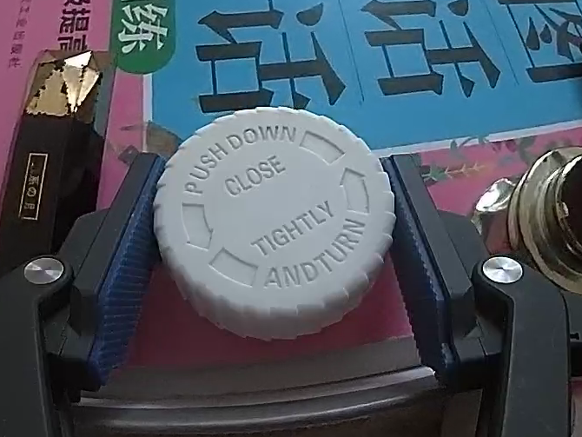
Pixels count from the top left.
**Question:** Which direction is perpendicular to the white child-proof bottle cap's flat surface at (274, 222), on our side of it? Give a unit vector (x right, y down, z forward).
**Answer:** [0.11, -0.35, -0.93]

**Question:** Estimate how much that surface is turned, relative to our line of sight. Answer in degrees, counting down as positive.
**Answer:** -20

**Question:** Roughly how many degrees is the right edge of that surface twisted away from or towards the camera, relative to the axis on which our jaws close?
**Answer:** 4° away

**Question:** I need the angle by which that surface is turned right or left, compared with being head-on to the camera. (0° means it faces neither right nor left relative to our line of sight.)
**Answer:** 5° right

